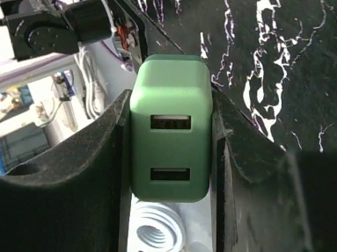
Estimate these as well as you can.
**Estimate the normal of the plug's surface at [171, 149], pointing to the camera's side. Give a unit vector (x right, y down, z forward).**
(-0.09, 0.36, -0.93)

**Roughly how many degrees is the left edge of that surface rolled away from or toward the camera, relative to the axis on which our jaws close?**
away by 2 degrees

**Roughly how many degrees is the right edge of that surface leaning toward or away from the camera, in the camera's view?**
toward by 5 degrees

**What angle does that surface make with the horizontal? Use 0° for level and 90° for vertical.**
62 degrees

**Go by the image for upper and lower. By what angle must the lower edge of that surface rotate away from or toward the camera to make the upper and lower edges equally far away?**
turn it toward the camera by 25 degrees

